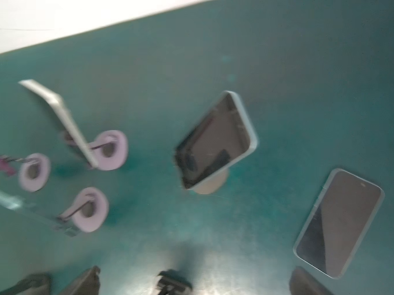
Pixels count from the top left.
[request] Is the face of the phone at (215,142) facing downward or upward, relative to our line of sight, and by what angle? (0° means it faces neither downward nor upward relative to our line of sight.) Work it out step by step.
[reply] Normal (right, down, forward): (-0.78, 0.08, -0.62)
Result: downward by 5 deg
